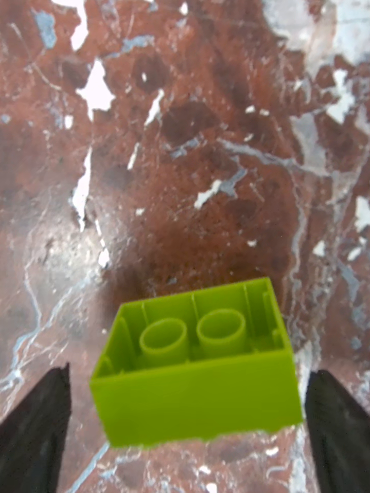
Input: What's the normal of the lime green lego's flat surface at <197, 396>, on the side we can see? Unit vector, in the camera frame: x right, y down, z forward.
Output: (-0.05, 0.42, -0.91)
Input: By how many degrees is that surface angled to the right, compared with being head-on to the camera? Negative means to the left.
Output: -2
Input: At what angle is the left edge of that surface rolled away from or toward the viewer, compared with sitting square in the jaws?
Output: 4° away from the viewer
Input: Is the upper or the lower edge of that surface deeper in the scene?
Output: the lower edge
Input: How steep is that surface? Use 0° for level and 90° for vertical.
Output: 1°
